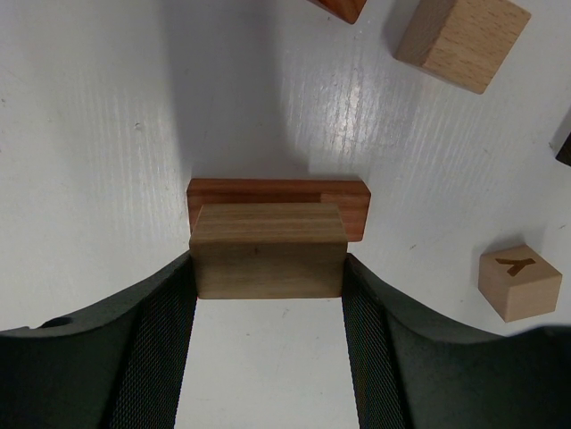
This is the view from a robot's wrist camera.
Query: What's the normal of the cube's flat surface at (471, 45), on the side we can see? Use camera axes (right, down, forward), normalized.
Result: [0.07, 0.51, -0.85]
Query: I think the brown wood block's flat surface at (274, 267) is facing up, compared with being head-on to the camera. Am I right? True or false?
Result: False
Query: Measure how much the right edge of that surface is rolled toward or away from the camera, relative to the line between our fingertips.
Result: Away by 2°
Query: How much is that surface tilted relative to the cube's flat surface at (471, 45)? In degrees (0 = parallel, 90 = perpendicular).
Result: 3°
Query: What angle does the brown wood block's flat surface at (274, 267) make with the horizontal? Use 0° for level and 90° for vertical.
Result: 4°
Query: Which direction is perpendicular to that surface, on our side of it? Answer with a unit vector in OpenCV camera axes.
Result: [0.02, 0.49, -0.87]
